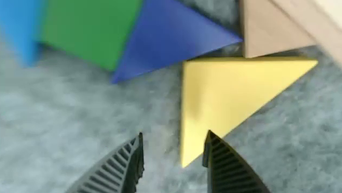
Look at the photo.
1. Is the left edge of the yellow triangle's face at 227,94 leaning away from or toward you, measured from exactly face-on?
toward
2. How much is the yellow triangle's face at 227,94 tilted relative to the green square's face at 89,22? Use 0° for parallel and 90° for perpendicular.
1°
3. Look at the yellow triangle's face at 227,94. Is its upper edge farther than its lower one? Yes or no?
no
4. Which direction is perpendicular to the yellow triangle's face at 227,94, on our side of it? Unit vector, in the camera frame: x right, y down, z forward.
[0.08, 0.44, -0.89]
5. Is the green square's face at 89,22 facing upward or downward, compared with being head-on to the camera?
down
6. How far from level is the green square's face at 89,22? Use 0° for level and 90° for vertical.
0°
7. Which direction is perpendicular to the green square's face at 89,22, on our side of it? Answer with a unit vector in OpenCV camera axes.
[0.10, 0.44, -0.89]
